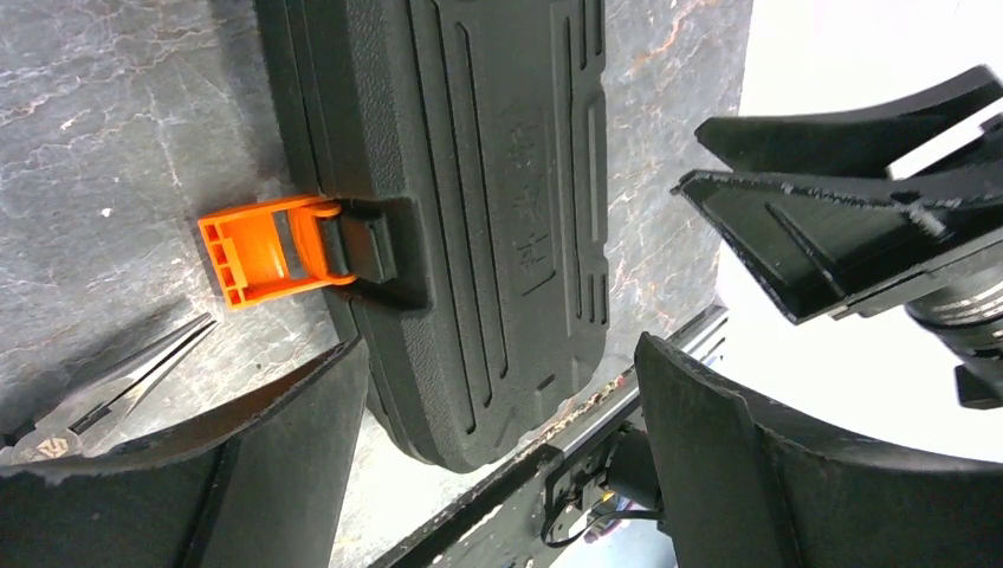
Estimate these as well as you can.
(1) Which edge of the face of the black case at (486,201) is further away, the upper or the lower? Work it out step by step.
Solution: Normal (right, down, forward): (0.74, 0.22, -0.64)
Result: lower
